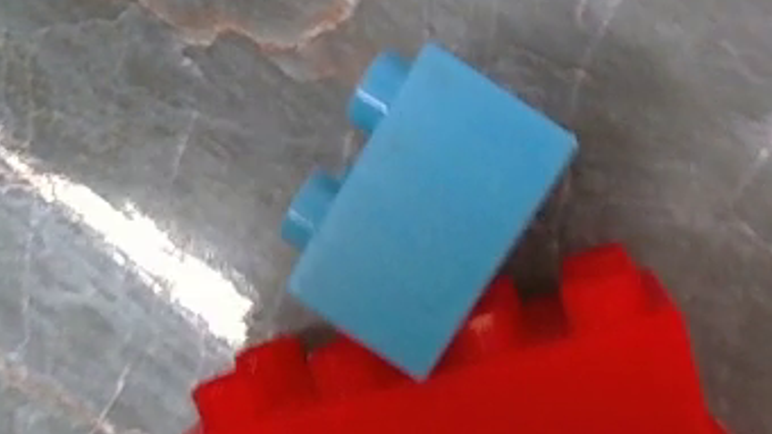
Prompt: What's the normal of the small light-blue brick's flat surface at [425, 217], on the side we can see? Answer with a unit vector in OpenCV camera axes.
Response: (-0.19, 0.08, -0.98)

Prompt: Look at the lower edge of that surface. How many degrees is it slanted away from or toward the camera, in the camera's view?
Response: 5° away from the camera.

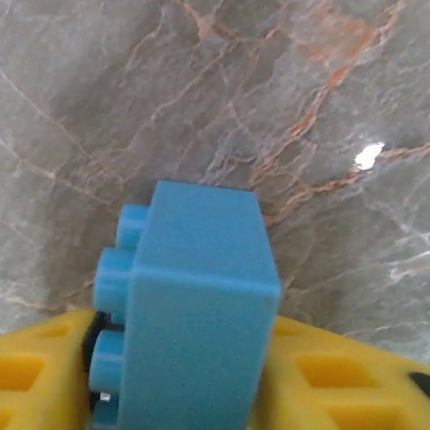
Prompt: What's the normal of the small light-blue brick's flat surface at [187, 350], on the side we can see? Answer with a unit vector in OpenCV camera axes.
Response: (0.03, 0.48, -0.88)

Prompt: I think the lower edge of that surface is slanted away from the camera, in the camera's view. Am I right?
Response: Yes.

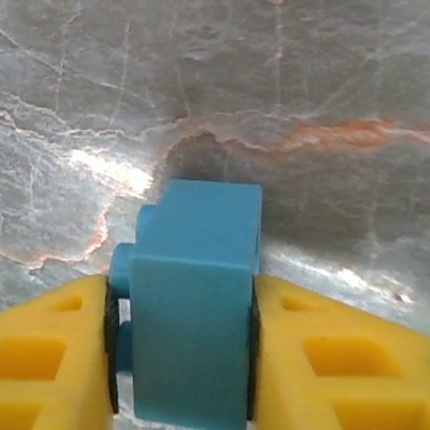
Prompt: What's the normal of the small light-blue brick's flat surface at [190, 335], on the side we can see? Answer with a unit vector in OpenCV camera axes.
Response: (-0.13, 0.37, -0.92)

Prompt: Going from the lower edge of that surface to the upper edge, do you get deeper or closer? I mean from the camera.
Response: Closer.

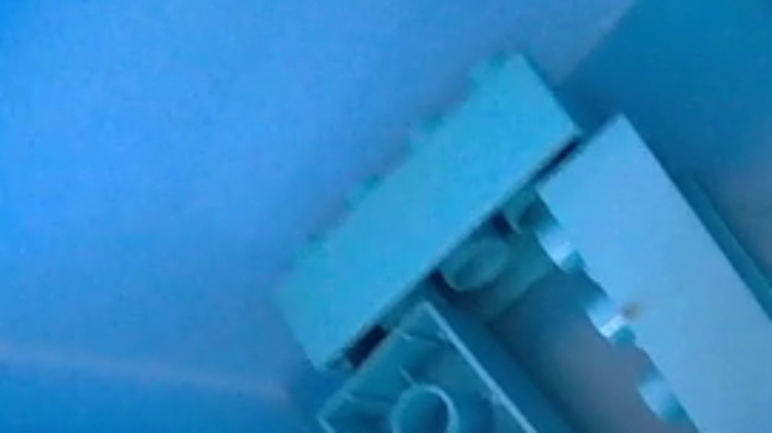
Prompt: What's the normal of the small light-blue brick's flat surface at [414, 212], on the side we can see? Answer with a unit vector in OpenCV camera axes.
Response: (-0.54, -0.23, -0.81)

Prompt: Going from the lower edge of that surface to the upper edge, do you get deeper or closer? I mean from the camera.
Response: Deeper.

